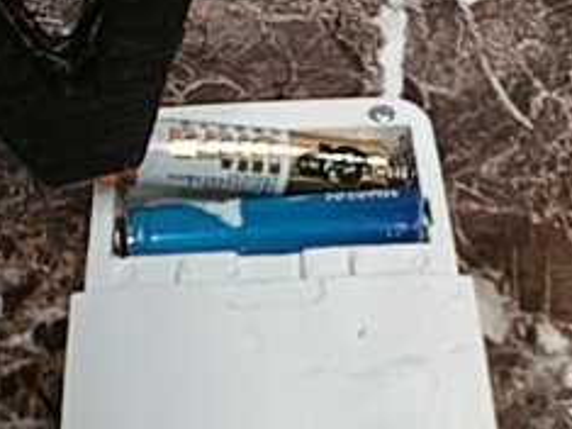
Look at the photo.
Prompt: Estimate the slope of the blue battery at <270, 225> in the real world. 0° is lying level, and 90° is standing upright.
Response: 0°

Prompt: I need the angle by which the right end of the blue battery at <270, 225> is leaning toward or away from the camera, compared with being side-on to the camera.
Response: 1° toward the camera

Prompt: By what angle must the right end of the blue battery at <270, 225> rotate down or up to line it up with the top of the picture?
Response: turn it 3° down

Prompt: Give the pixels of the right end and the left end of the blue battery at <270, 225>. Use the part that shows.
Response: <427, 218> and <114, 234>

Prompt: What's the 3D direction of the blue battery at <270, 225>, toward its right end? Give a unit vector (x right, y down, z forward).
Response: [1.00, -0.05, 0.01]

